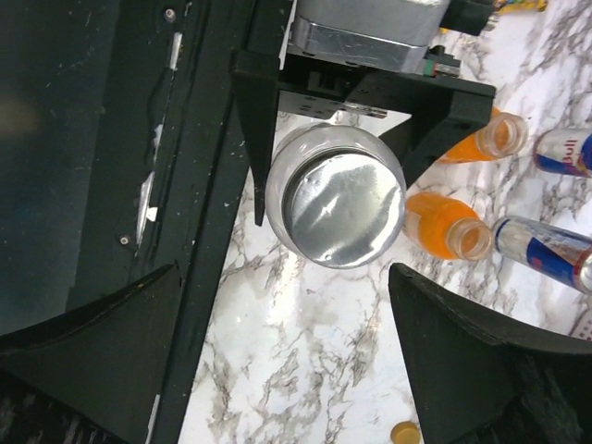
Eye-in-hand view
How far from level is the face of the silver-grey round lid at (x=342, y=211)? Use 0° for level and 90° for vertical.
5°.
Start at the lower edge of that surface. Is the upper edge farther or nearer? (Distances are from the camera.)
Nearer.
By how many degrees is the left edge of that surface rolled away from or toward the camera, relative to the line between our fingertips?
Toward by 1°.
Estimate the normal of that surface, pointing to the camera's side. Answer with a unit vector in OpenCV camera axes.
[0.02, 0.24, -0.97]
